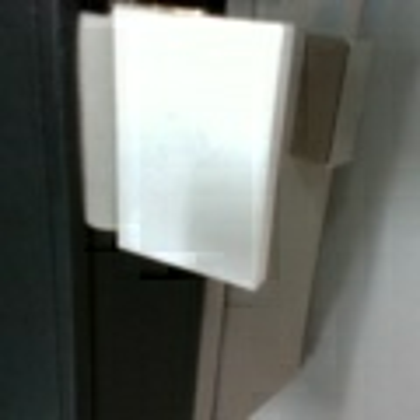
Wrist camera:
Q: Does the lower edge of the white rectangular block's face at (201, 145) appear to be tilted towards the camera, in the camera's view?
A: nope
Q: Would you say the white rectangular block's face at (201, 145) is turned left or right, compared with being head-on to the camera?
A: left
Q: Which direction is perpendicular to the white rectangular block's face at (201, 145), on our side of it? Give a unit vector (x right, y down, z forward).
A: (-0.49, 0.27, -0.83)
